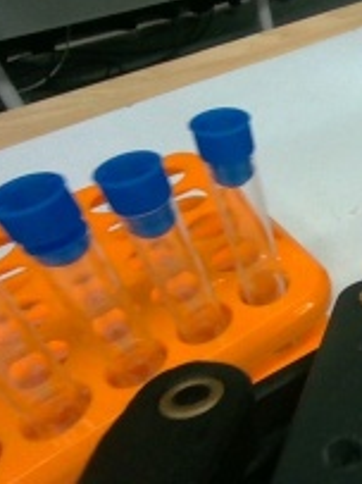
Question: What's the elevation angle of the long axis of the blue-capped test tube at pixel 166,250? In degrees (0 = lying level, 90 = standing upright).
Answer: 86°

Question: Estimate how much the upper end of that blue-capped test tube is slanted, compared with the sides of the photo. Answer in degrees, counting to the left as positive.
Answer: 26

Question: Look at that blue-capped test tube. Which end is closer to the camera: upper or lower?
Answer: upper

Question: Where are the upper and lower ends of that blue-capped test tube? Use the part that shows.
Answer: 120,156 and 211,339

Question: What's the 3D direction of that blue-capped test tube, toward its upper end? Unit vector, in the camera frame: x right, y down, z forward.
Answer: (-0.29, -0.67, -0.68)

